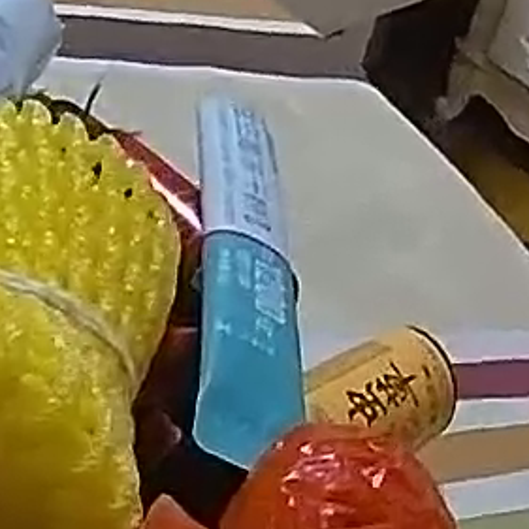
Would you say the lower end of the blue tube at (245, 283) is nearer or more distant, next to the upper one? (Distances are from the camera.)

Nearer.

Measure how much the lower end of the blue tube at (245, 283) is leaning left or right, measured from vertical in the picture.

3° right.

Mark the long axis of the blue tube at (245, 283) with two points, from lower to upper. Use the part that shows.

(249, 471) and (228, 96)

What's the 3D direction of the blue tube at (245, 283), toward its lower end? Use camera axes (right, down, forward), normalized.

[0.05, 0.67, -0.74]

